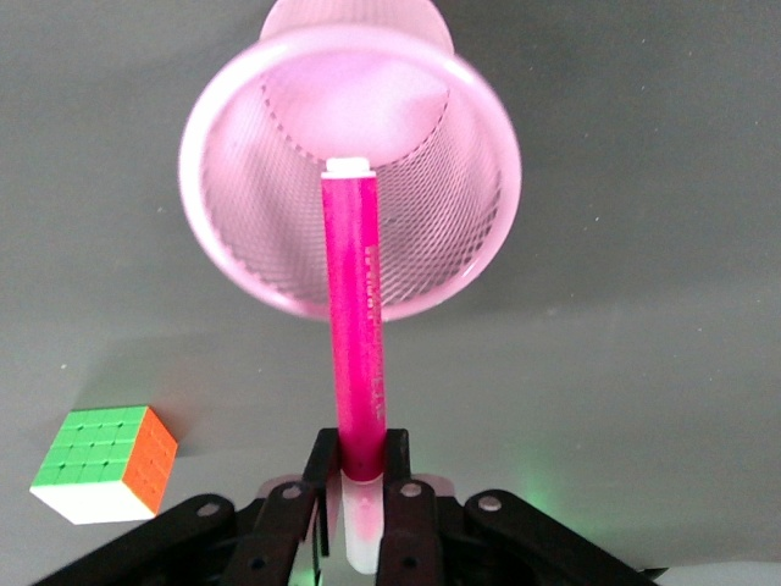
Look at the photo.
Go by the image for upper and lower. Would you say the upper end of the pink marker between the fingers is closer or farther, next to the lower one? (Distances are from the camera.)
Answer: Closer
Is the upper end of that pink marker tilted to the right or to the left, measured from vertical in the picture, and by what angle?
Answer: 3° left
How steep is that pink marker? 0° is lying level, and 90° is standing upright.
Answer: 27°
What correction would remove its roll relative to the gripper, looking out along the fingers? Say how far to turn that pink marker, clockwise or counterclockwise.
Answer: 0°
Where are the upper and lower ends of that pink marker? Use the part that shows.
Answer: (x=348, y=158) and (x=364, y=481)
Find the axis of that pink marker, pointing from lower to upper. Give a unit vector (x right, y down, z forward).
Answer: (-0.03, -0.96, -0.28)
